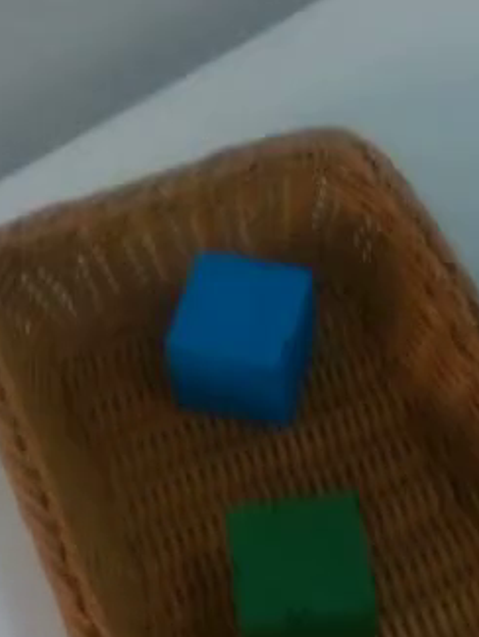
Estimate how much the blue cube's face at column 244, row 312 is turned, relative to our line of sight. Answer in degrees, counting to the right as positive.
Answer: -5
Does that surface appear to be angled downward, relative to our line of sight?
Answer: no
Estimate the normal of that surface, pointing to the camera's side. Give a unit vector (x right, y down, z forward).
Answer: x=-0.07, y=-0.58, z=-0.81
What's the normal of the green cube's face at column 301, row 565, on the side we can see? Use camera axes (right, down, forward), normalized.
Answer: x=-0.07, y=-0.61, z=-0.79
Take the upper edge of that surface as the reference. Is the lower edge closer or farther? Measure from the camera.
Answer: closer
